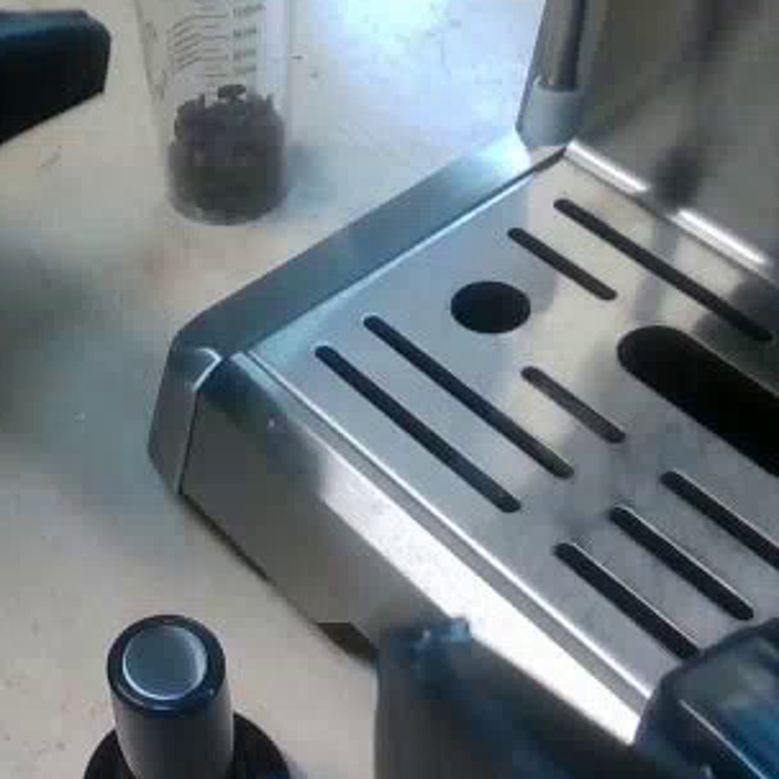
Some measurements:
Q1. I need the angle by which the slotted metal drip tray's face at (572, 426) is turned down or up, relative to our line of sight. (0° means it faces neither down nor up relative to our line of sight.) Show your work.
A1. Normal (right, down, forward): [0.03, -0.67, -0.75]
Result: 41 degrees up

